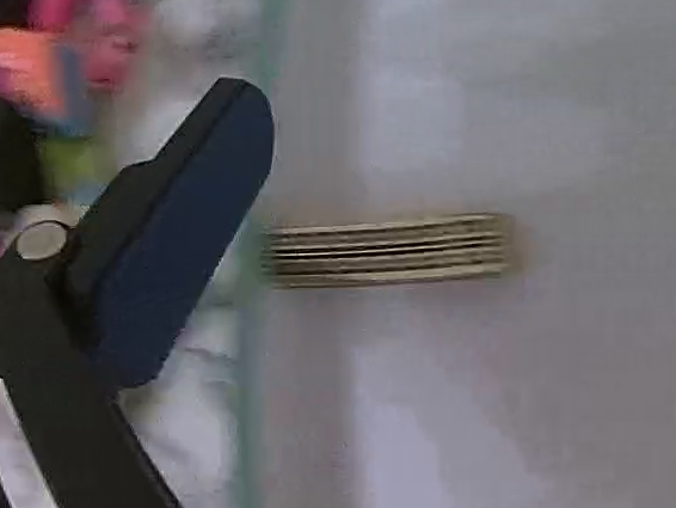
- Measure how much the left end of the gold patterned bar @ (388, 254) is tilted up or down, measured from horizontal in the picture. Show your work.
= Ends: left (261, 259); right (516, 242)
Result: 4 degrees down
